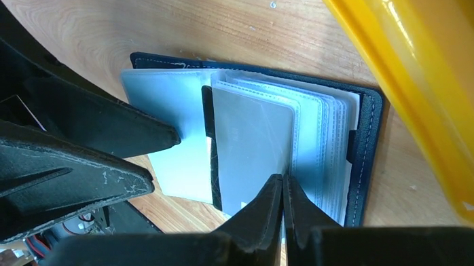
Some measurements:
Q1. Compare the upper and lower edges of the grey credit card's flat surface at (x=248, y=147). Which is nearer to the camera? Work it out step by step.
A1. Normal (right, down, forward): [-0.61, 0.35, -0.71]
Result: the upper edge

